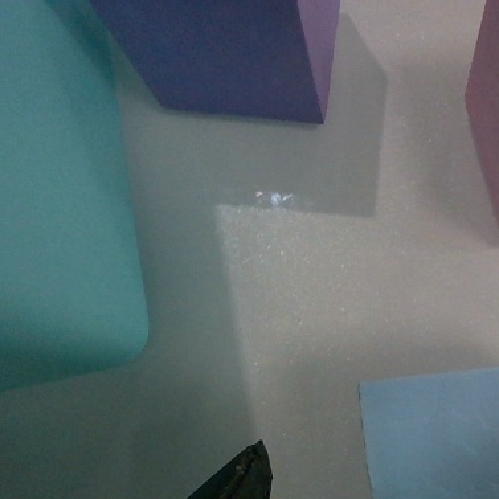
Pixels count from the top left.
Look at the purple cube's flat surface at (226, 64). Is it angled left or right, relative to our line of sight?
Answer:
Left.
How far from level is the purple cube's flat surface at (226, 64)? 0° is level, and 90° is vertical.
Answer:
87 degrees.
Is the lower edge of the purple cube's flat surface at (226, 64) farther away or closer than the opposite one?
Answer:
Farther away.
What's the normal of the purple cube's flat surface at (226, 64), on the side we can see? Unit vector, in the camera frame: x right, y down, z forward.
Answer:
(-0.13, 0.96, -0.25)
